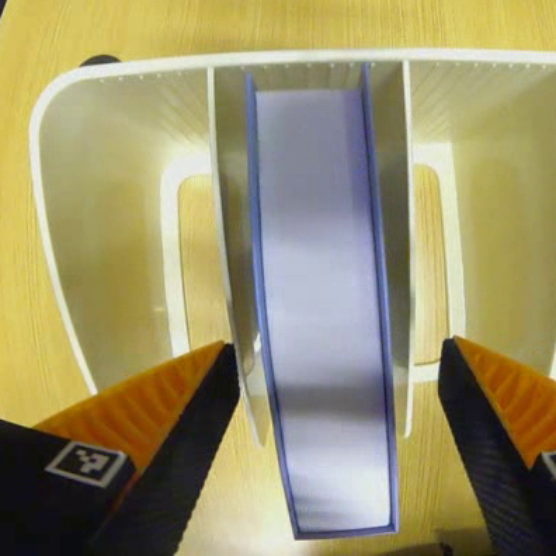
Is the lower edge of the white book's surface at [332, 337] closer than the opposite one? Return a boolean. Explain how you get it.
Normal (right, down, forward): [-0.12, 0.15, -0.98]
Result: False
